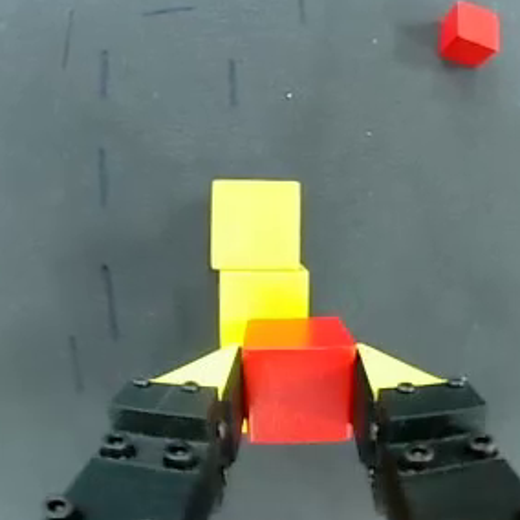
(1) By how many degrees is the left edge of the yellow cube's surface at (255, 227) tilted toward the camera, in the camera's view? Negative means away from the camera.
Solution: 1
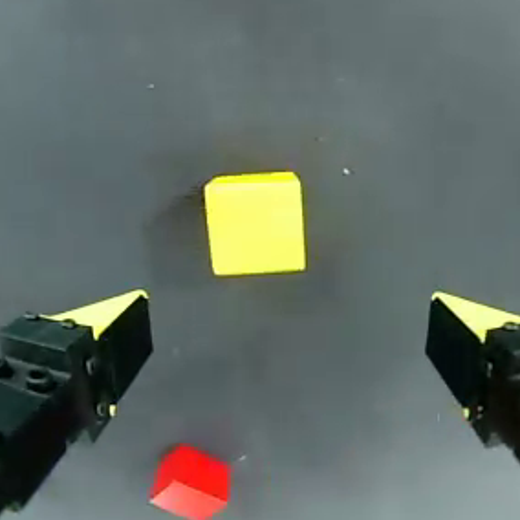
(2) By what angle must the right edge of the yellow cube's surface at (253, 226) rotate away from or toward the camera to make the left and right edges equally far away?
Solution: Turn it 1° away from the camera.
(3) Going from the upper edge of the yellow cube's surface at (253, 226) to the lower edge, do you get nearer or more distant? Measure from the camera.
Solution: More distant.
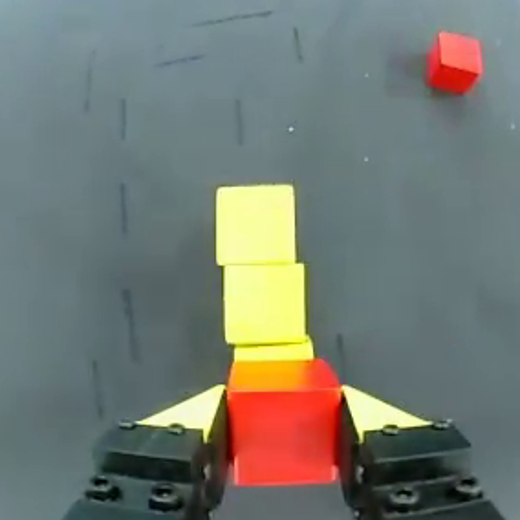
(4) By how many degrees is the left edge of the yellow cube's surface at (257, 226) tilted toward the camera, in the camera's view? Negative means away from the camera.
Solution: -3
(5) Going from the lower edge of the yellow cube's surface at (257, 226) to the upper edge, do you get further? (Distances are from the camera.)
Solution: Yes.
